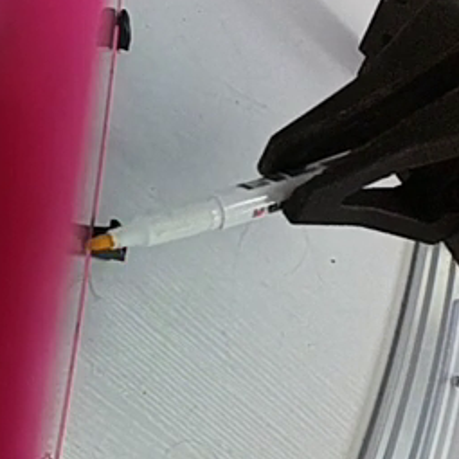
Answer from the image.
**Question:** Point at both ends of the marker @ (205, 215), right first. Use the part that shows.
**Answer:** (322, 178) and (88, 250)

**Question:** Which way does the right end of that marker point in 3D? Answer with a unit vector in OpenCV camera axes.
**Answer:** (0.87, -0.27, 0.41)

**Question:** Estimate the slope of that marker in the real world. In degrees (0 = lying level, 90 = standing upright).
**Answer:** 20°

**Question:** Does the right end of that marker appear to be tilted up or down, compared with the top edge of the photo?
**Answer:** Up

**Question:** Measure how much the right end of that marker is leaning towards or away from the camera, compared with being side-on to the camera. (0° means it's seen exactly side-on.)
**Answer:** 23° away

